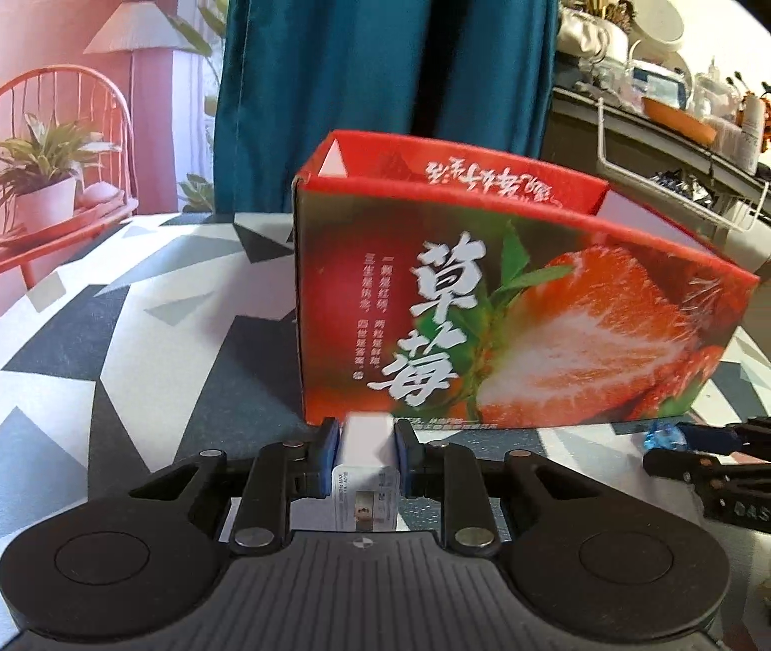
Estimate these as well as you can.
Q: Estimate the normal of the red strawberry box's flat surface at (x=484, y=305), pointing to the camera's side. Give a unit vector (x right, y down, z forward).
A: (0.07, 0.55, -0.83)
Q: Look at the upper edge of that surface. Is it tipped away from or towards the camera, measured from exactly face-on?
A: towards the camera
